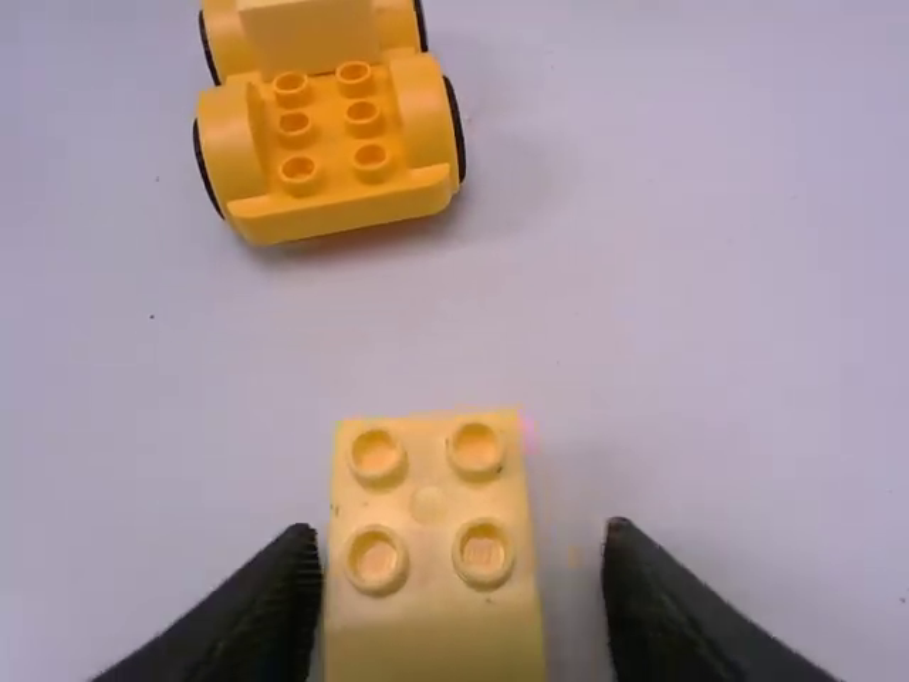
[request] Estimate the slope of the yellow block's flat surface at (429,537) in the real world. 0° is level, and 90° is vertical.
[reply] 1°
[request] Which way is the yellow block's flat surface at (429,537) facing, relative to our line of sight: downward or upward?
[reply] up
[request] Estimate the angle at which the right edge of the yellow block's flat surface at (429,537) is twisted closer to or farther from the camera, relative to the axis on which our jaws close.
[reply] closer by 2°
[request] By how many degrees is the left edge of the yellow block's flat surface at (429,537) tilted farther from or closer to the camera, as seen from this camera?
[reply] farther by 5°
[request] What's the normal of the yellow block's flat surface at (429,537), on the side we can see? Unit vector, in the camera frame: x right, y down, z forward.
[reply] (-0.04, -0.51, -0.86)
